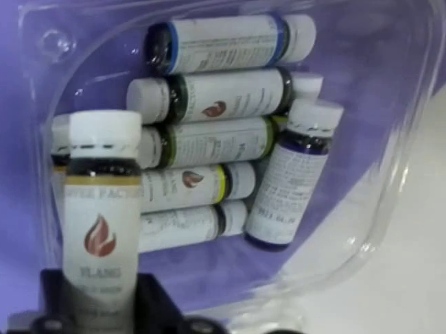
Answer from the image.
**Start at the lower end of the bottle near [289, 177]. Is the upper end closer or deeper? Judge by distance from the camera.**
Closer.

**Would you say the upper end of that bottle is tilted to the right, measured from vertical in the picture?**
Yes.

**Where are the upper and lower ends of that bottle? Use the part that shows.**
[320, 100] and [261, 248]

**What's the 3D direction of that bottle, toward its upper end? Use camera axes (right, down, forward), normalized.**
(0.25, -0.93, -0.28)

